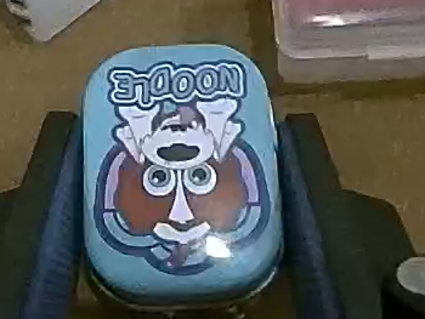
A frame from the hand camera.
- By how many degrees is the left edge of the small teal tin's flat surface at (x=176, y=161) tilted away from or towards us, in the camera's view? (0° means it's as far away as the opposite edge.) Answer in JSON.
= {"direction": "away", "degrees": 3}
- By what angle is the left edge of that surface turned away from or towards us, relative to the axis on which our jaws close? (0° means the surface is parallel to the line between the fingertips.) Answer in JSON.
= {"direction": "away", "degrees": 3}
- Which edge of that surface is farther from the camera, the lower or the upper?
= upper
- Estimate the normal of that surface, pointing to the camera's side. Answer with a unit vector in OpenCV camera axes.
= (-0.01, -0.40, -0.92)
